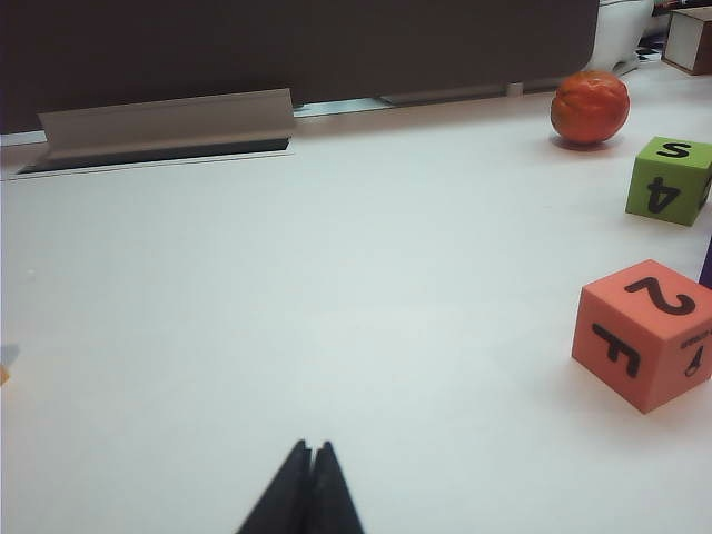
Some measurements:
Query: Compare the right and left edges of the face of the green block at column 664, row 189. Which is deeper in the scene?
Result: left
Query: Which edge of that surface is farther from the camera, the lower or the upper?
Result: lower
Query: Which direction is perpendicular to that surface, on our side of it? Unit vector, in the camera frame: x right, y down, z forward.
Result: x=-0.68, y=0.50, z=-0.54
